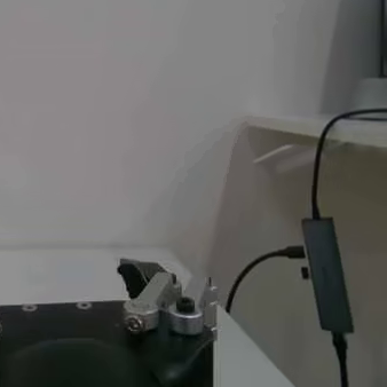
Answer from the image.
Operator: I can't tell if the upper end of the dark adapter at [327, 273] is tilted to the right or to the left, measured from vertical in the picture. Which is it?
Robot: Left.
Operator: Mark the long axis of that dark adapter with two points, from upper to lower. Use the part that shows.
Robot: [316, 218] and [339, 333]
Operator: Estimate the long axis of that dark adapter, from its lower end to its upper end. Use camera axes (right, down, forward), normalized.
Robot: x=-0.14, y=-0.99, z=0.03
